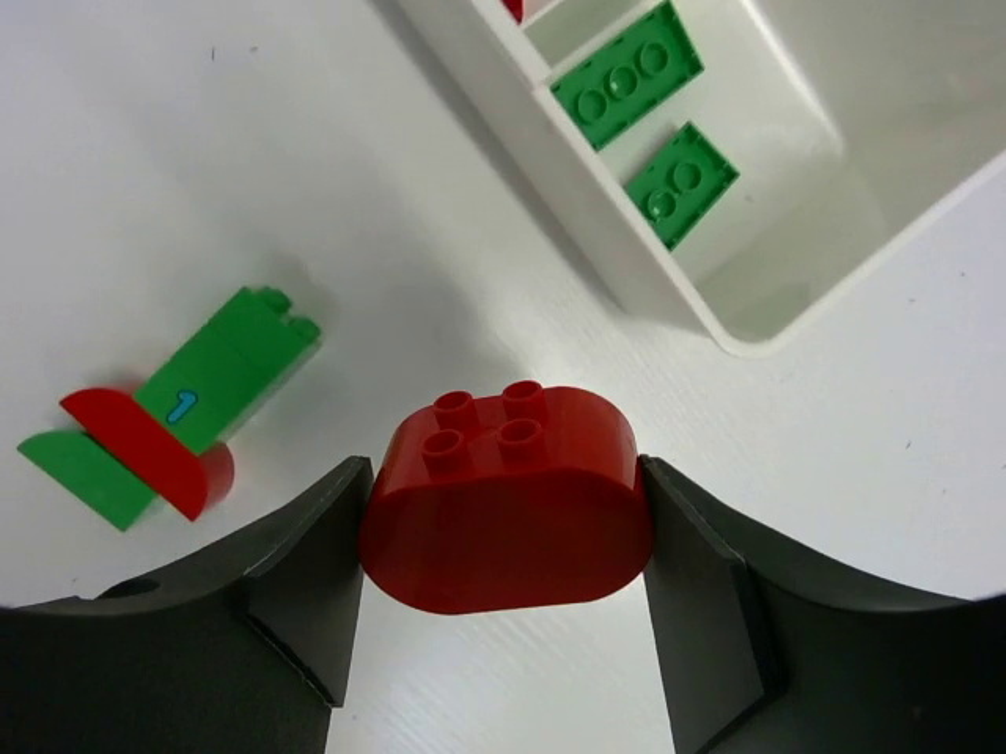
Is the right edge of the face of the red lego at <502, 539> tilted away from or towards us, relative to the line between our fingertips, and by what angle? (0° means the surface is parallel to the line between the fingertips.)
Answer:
2 degrees towards
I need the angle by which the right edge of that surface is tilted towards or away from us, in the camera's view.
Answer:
4 degrees towards
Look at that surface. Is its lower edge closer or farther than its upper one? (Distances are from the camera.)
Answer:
farther
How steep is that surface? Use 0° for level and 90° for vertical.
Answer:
27 degrees
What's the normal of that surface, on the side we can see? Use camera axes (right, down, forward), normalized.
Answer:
(-0.05, 0.49, -0.87)
